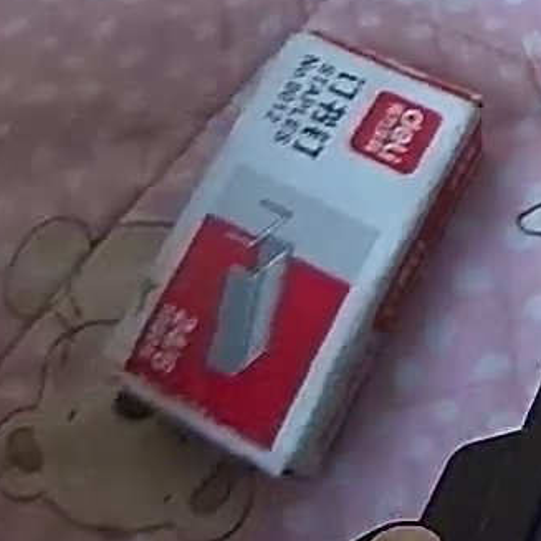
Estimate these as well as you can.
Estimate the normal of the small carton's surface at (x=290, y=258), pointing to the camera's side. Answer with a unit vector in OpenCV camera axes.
(-0.26, -0.34, -0.90)
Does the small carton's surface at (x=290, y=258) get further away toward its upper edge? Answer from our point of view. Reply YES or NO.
YES
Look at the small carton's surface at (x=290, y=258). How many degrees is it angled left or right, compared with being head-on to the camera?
15 degrees left
